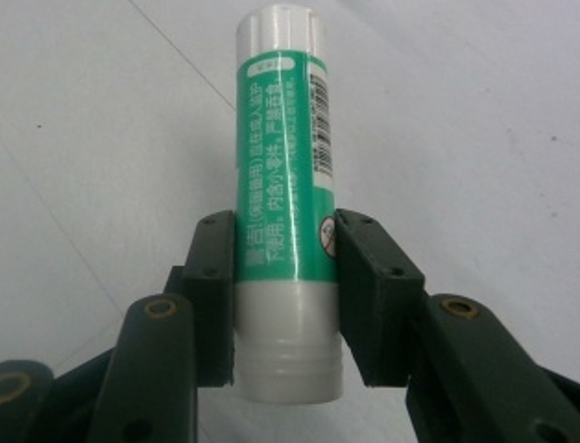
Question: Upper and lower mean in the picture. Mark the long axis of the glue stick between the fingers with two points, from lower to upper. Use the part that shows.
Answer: <291, 403> and <275, 5>

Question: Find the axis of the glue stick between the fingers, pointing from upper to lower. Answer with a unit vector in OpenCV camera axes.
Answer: (0.04, 0.98, -0.18)

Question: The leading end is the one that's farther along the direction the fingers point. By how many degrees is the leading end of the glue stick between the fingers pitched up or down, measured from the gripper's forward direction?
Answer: 61 deg up

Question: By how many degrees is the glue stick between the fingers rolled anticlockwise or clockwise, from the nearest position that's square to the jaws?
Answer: 2 deg anticlockwise

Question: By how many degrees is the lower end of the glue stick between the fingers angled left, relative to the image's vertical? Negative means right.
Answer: -2

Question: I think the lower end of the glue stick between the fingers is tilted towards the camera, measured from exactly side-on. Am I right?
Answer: yes

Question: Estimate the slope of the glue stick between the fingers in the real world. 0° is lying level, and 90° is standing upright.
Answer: 5 deg

